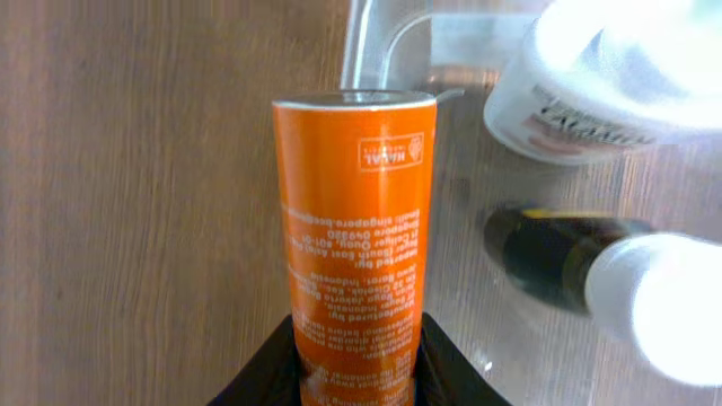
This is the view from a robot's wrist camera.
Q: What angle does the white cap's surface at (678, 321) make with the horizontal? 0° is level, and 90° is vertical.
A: 10 deg
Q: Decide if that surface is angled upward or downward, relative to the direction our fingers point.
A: Up
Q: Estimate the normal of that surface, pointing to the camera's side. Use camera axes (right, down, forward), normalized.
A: [-0.12, -0.08, -0.99]
